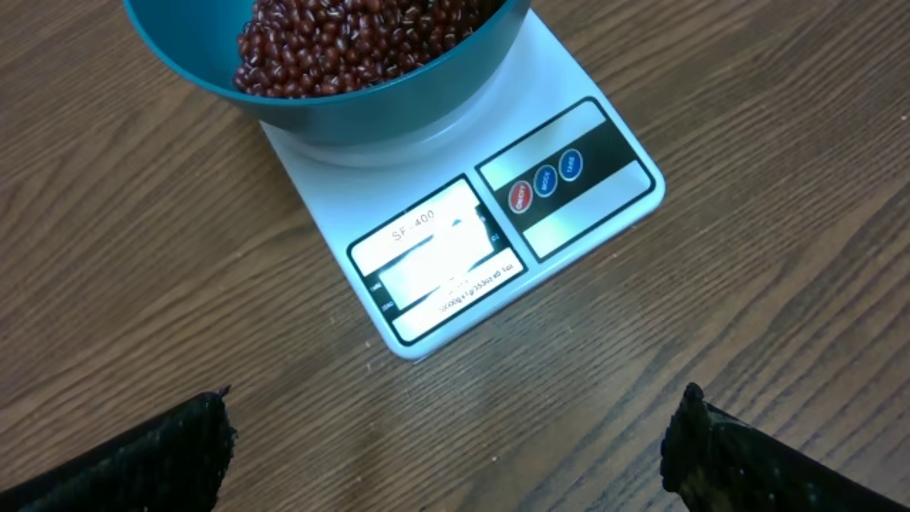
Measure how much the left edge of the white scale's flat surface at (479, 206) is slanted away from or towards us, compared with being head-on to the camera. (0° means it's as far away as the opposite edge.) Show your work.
Normal (right, down, forward): (-0.08, -0.18, -0.98)
Result: 1 degree away from us

